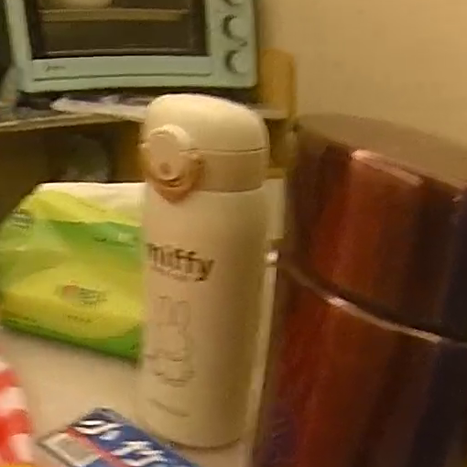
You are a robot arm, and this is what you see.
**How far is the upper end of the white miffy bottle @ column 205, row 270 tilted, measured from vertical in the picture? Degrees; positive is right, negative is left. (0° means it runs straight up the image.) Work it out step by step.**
Ends: upper column 207, row 95; lower column 188, row 446
Result: 3

